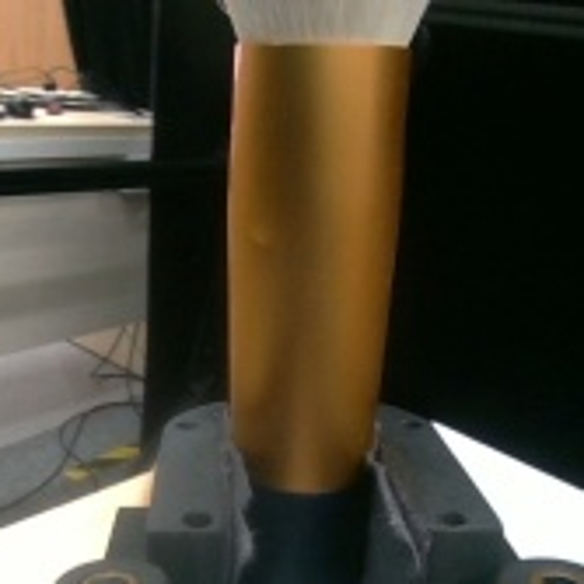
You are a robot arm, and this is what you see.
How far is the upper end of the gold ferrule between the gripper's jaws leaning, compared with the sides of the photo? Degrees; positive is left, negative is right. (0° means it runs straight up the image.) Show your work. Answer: Ends: upper (320,44); lower (301,492)
Result: -2
